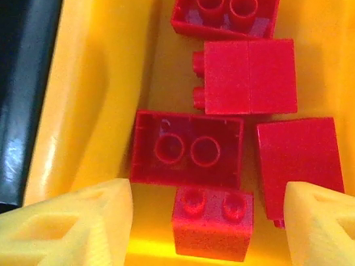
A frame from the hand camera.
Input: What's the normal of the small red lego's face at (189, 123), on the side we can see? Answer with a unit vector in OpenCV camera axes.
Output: [-0.19, 0.06, -0.98]
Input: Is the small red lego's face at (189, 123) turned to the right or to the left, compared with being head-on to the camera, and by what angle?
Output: 9 deg left.
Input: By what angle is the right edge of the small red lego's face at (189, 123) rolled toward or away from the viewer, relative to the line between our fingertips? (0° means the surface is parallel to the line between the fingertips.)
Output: 5 deg toward.
